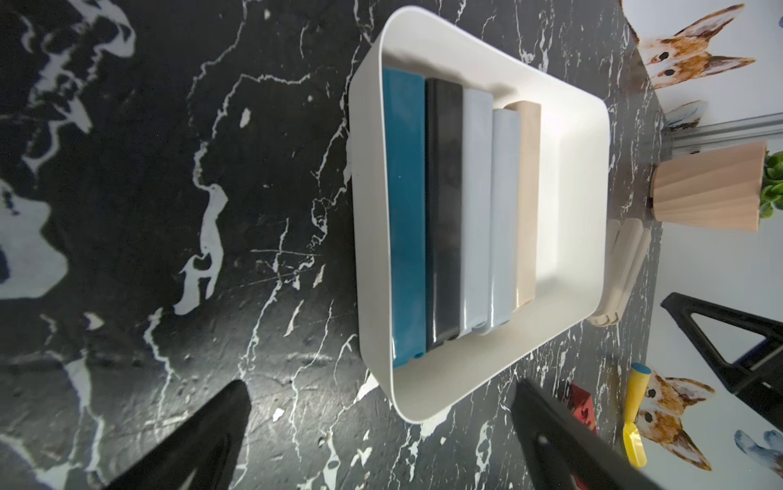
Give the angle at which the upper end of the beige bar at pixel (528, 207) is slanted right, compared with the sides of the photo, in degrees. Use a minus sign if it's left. 1
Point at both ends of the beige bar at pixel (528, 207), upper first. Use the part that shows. (530, 99) and (525, 309)
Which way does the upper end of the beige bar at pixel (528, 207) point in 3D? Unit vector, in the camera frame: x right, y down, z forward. (-0.07, -0.97, -0.21)
